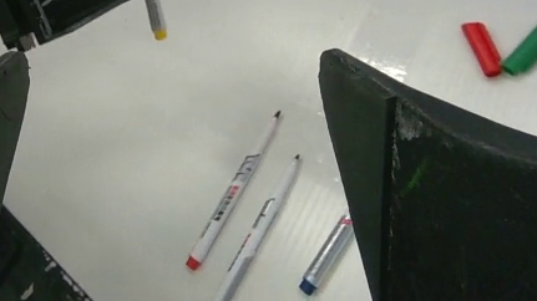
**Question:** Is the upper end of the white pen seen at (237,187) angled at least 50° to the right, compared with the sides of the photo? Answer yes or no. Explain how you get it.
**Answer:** Ends: upper (280,112); lower (190,268)
Result: no

